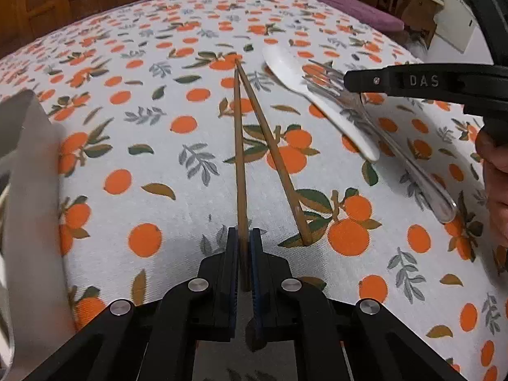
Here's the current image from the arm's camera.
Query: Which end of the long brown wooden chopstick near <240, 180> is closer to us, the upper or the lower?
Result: lower
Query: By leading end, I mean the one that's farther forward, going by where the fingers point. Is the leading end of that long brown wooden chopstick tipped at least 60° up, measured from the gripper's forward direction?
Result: no
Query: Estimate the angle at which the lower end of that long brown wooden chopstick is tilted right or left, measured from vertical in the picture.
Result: 2° right
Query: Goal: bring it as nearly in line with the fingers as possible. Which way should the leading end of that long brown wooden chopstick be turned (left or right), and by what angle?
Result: turn it 3° right
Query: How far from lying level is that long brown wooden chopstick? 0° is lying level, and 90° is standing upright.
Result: 1°
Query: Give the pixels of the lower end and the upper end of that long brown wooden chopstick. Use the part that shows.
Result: <245, 291> and <236, 69>
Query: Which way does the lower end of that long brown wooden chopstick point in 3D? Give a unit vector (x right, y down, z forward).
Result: x=0.07, y=0.83, z=-0.55
